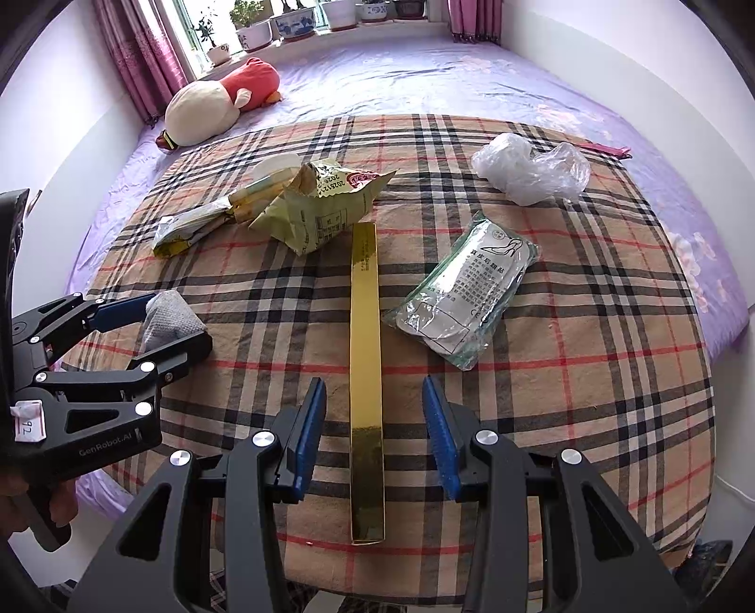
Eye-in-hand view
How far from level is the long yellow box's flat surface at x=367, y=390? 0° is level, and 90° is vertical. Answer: 2°
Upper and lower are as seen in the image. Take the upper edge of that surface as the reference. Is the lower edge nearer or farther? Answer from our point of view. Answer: nearer
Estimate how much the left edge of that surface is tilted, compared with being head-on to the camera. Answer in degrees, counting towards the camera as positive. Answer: -6
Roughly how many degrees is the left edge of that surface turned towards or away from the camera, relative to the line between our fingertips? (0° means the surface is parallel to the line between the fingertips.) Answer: away by 4°
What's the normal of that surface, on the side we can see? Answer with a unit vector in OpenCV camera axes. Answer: x=-0.07, y=-0.48, z=-0.87
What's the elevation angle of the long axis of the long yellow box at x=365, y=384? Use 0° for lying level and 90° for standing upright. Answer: 0°
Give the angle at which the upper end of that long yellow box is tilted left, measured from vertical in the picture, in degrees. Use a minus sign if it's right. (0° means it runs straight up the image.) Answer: 1
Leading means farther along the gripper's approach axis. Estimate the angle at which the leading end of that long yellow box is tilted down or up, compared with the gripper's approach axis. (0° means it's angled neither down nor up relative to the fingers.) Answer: up by 47°
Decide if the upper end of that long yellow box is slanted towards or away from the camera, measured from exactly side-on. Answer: away
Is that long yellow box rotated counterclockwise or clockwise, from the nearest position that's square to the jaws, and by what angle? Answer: counterclockwise by 2°
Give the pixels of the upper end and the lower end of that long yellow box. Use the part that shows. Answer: x=364, y=221 and x=369, y=544
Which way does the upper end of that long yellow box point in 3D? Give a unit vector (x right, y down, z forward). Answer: x=-0.03, y=-0.87, z=0.49
